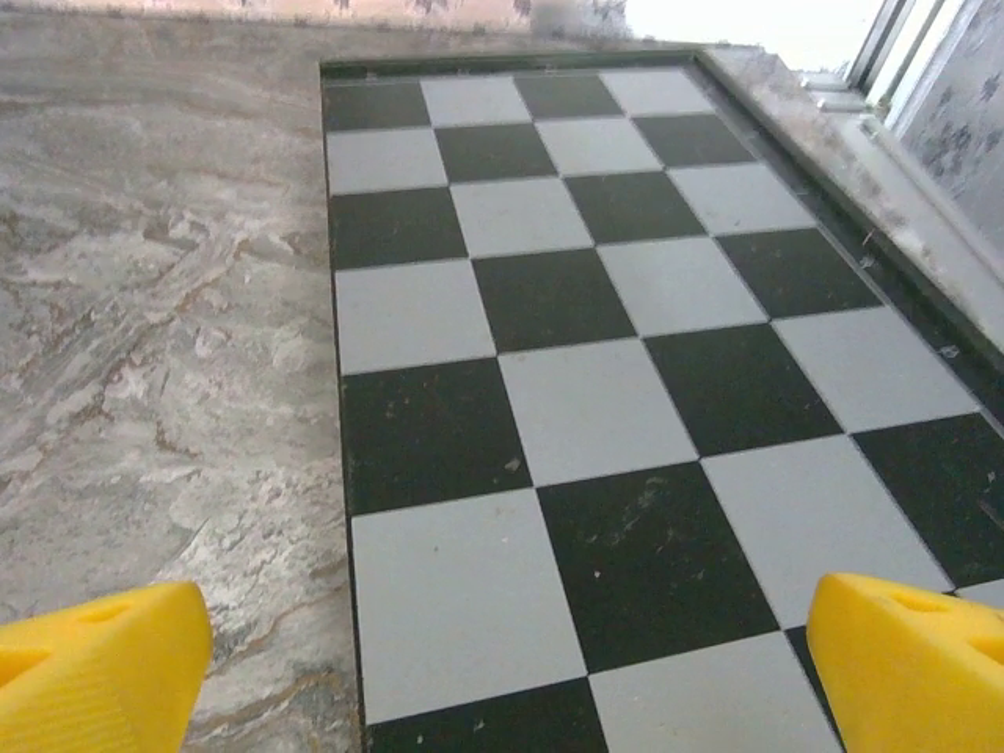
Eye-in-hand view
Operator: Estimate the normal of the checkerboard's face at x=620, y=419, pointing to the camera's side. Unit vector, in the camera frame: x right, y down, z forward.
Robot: x=0.05, y=-0.64, z=-0.77
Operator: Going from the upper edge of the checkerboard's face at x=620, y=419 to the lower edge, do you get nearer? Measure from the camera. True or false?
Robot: True
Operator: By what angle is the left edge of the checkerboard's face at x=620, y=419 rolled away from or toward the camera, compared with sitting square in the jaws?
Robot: 4° toward
